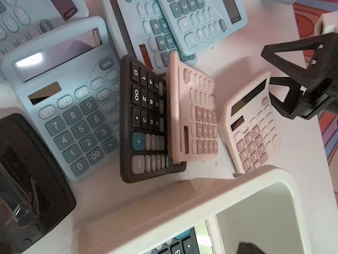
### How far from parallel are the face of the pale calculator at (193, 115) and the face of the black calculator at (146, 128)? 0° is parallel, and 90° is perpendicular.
6 deg

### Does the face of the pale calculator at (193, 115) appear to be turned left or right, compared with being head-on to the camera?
Right

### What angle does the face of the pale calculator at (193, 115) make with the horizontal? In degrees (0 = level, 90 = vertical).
22 deg

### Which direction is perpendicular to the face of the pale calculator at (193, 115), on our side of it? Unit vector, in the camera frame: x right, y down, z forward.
(0.82, -0.07, -0.57)

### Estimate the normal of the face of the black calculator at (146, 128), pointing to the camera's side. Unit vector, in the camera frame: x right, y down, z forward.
(0.87, -0.04, -0.48)

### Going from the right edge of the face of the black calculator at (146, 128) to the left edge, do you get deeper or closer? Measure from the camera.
Closer

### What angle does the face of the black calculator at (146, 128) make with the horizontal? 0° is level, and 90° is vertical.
28 deg

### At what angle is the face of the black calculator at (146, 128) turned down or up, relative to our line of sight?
4 deg up

